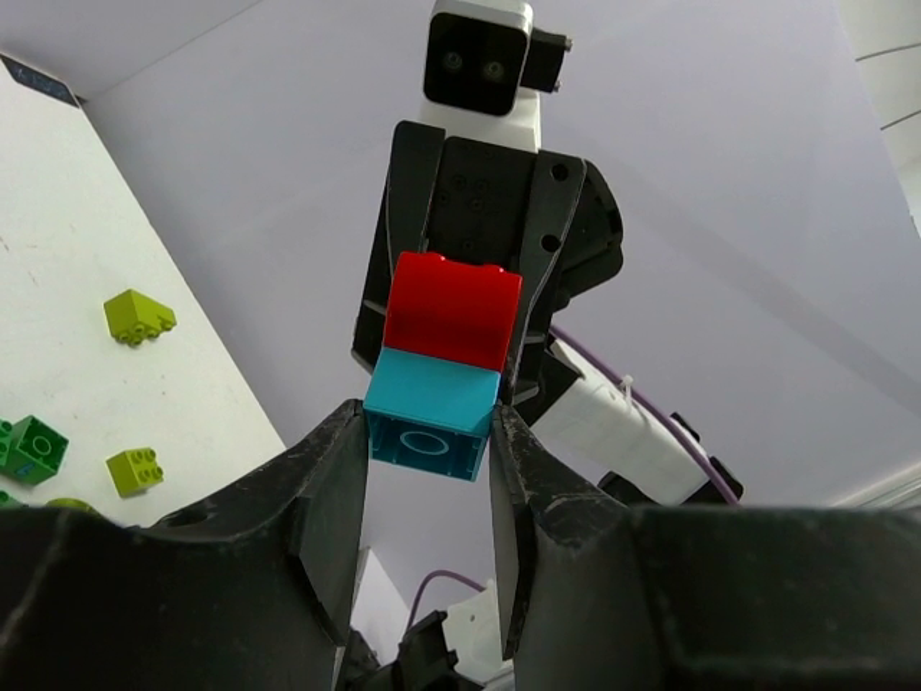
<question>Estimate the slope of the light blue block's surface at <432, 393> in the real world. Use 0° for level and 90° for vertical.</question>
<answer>67 degrees</answer>
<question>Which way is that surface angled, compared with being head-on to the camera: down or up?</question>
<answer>up</answer>
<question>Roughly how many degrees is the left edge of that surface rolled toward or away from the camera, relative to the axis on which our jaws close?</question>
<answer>toward by 5 degrees</answer>
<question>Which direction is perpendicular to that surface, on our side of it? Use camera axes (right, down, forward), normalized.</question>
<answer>[0.10, -0.57, -0.81]</answer>
